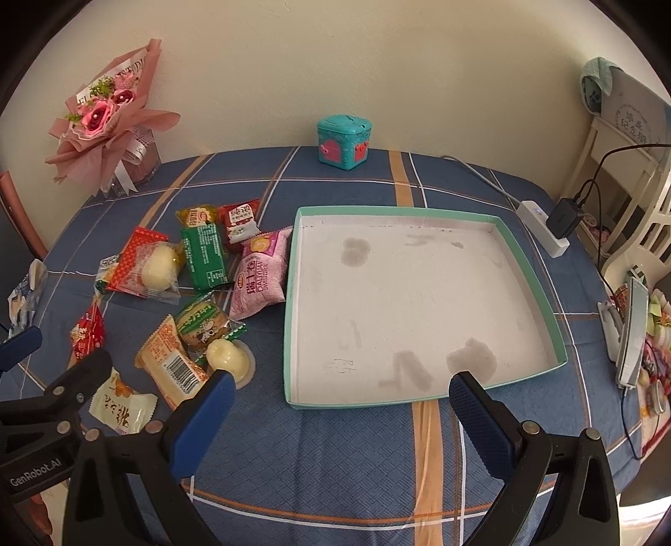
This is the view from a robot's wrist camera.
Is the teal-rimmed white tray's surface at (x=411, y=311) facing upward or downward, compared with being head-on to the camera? up
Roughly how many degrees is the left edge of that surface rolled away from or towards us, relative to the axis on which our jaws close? 1 degree towards
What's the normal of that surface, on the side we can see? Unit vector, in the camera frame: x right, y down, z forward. [0.01, -0.62, -0.78]
